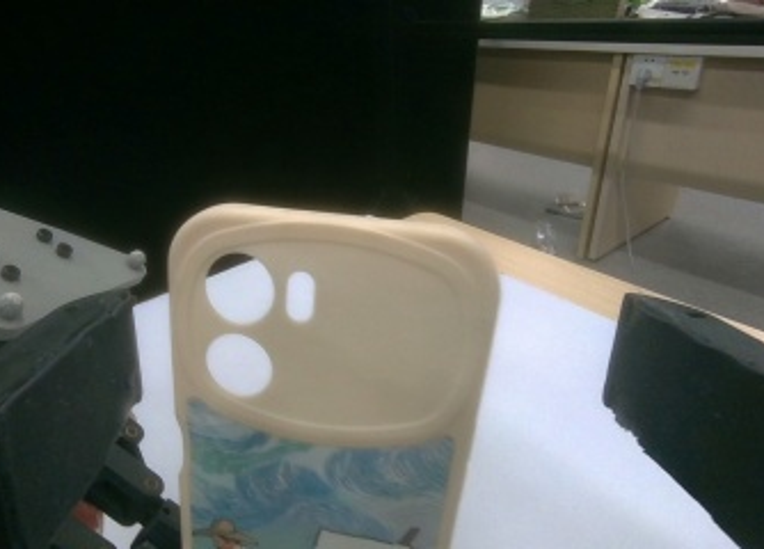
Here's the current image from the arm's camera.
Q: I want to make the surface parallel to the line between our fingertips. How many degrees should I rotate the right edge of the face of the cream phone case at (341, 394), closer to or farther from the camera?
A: Turn it farther from the camera by 8°
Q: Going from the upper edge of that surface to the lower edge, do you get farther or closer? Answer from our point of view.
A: Farther
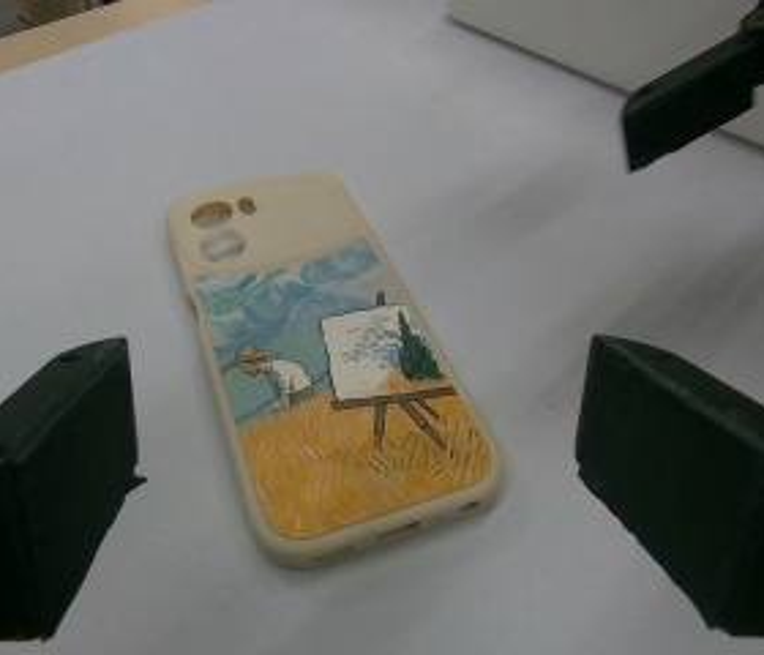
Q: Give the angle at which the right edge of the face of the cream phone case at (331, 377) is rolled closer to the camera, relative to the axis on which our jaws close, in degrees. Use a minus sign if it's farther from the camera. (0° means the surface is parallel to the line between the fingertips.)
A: -1
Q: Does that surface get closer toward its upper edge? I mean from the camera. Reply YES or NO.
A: NO
